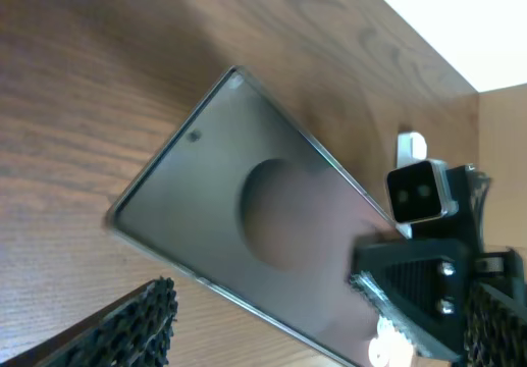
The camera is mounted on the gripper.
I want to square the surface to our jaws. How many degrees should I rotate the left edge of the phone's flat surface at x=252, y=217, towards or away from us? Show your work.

Normal (right, down, forward): x=0.52, y=-0.15, z=-0.84
Line between the fingertips: x=0.98, y=0.01, z=-0.19
Result: Turn it 42° away from us.

